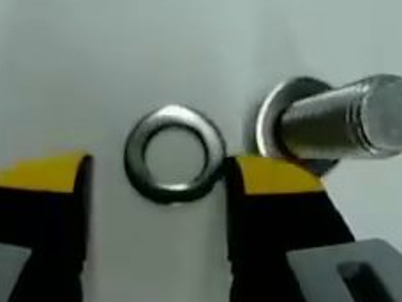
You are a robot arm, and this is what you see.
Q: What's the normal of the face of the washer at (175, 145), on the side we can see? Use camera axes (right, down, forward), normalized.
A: [0.13, 0.06, -0.99]
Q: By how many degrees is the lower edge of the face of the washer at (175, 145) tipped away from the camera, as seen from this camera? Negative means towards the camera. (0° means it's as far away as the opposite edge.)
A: 3
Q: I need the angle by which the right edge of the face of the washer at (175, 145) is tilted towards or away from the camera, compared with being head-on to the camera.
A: 3° away from the camera.
